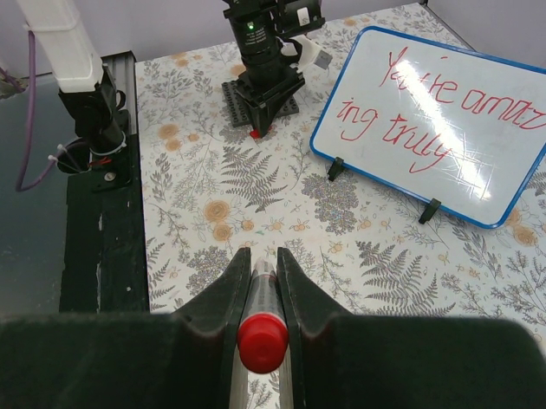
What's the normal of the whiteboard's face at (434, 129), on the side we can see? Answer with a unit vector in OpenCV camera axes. x=-0.41, y=-0.03, z=-0.91
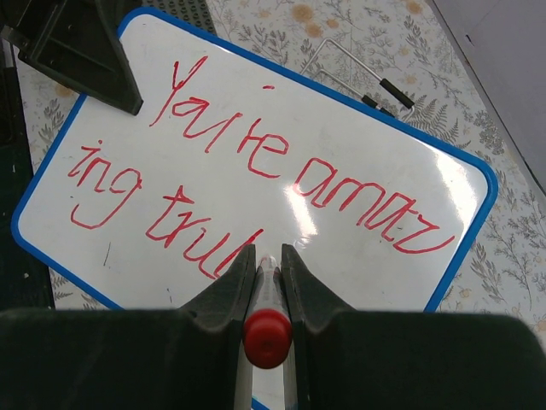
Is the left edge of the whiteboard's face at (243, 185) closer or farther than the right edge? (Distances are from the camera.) farther
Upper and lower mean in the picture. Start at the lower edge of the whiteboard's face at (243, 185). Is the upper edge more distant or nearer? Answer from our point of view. more distant
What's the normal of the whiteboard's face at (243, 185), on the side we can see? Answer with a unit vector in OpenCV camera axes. x=-0.13, y=-0.10, z=-0.99
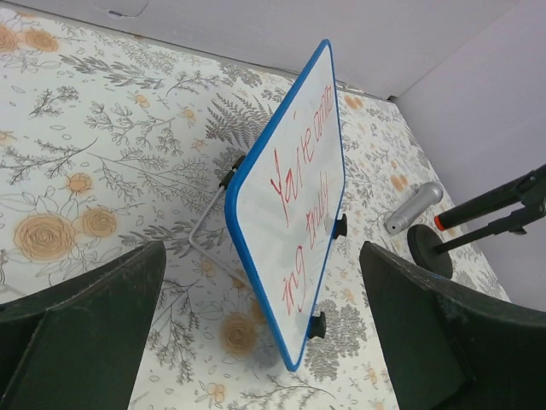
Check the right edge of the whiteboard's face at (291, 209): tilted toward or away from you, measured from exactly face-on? away from me
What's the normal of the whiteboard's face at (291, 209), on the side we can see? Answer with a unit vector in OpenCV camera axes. x=0.93, y=0.03, z=-0.37
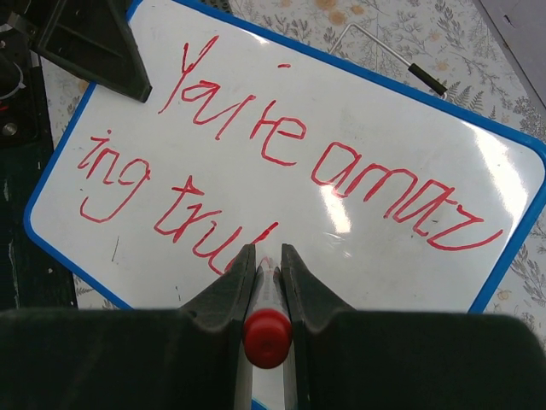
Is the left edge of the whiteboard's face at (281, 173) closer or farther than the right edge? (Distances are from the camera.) farther
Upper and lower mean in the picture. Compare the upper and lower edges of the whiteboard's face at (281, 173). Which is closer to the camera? the lower edge
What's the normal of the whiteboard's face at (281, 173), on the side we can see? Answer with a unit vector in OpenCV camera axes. x=-0.24, y=-0.10, z=-0.97
